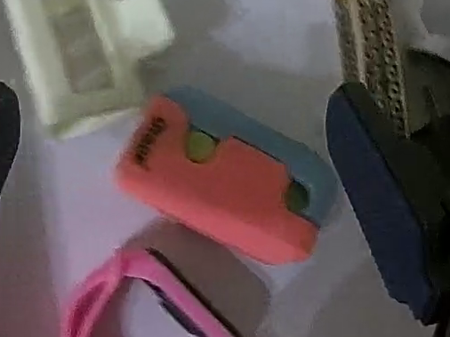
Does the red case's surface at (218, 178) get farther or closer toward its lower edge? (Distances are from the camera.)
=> Closer
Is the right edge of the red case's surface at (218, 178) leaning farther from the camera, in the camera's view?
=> Yes
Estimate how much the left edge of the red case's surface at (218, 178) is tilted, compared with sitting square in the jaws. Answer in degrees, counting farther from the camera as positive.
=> -12
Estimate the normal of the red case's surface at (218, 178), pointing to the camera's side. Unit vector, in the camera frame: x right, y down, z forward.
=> (0.32, -0.19, -0.93)
